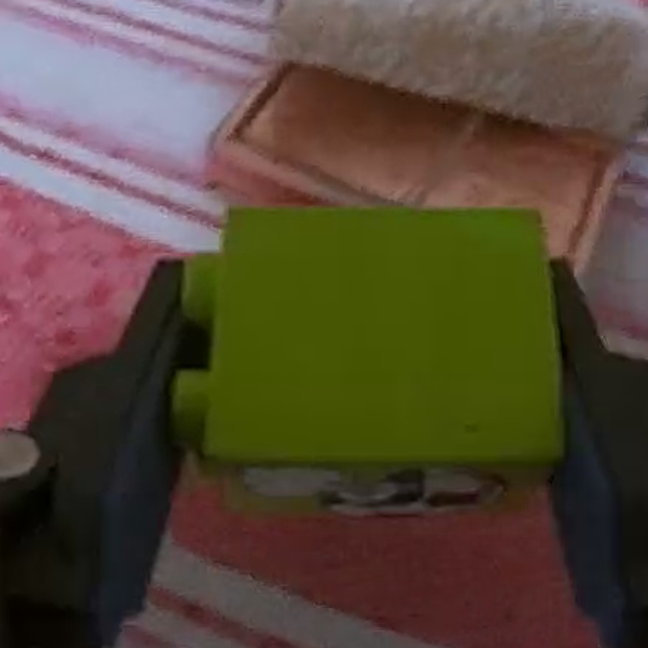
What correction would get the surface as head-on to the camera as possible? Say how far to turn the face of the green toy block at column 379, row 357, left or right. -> 0 degrees
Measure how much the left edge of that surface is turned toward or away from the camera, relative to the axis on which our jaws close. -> Away by 2 degrees
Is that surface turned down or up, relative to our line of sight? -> Up
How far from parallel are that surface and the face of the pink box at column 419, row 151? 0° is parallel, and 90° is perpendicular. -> 10 degrees
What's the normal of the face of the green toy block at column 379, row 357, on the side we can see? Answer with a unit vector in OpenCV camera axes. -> [-0.05, -0.37, -0.93]
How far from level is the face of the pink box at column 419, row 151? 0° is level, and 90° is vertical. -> 3 degrees
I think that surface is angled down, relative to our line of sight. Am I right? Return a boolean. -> False
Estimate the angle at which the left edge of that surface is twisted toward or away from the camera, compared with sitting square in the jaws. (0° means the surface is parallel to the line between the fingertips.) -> Toward by 6 degrees
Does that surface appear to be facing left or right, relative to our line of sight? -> Right
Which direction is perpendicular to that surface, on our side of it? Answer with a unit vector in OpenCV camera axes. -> [0.08, -0.46, -0.88]
